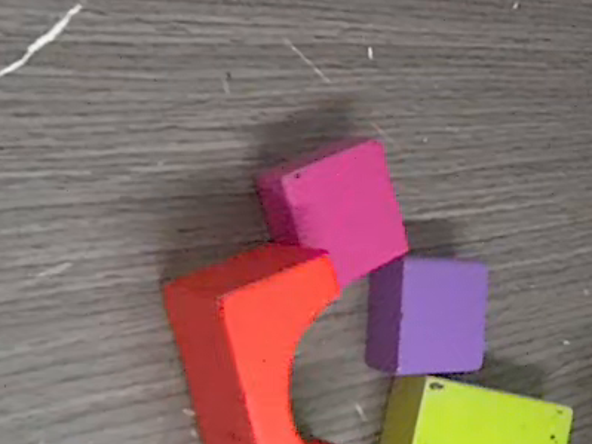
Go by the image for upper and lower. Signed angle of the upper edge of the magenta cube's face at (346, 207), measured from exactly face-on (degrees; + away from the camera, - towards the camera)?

-2

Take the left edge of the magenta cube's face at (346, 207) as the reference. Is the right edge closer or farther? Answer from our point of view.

farther

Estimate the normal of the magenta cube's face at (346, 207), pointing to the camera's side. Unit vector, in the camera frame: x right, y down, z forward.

[0.49, 0.04, -0.87]

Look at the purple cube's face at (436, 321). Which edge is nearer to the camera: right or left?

left

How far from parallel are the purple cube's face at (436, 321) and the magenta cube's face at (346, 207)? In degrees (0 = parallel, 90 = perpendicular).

1 deg

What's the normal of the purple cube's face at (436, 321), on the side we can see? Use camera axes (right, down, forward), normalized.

[0.50, 0.06, -0.86]

